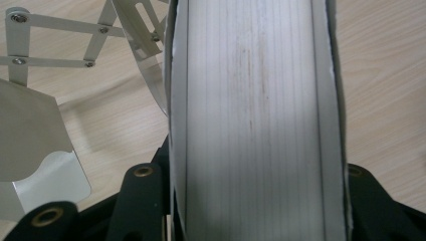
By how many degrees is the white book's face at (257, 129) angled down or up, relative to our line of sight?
up by 1 deg

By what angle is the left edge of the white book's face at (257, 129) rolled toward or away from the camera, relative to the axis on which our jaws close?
away by 6 deg

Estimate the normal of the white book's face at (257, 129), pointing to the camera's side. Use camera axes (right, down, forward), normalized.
[-0.11, -0.06, -0.99]

